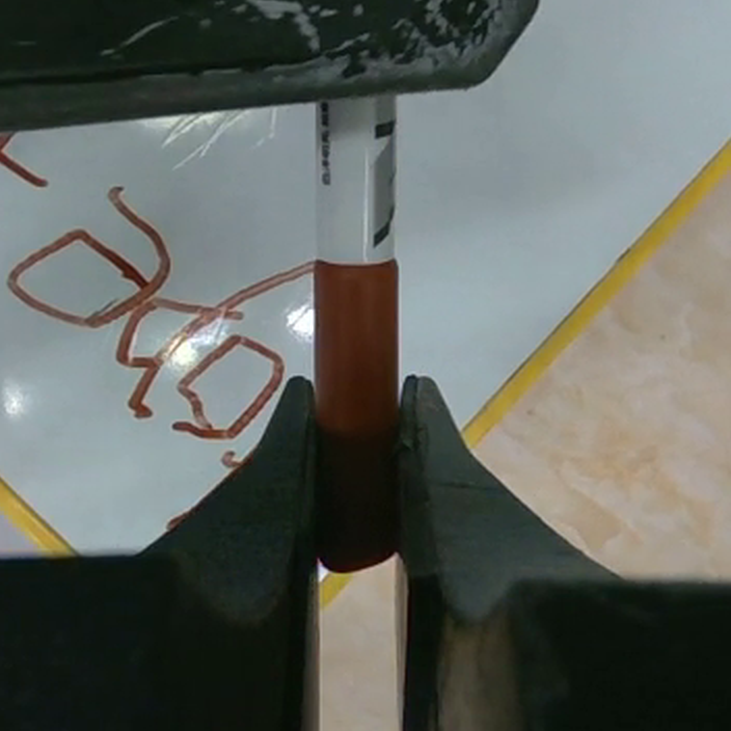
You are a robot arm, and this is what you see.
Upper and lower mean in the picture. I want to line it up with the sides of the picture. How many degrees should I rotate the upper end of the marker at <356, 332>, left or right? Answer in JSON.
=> {"turn": "none", "degrees": 0}
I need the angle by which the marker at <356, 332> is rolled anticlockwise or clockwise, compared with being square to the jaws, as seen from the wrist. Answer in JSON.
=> {"direction": "none", "degrees": 0}
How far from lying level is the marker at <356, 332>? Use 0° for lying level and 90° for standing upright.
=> 18°.
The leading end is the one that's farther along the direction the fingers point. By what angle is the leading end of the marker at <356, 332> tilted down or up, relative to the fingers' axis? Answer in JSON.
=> {"direction": "up", "degrees": 51}
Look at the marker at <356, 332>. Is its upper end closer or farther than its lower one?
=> Closer.
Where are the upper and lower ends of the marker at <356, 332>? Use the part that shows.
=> <356, 98> and <356, 572>
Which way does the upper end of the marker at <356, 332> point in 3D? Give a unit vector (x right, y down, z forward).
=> (0.00, -0.96, -0.28)
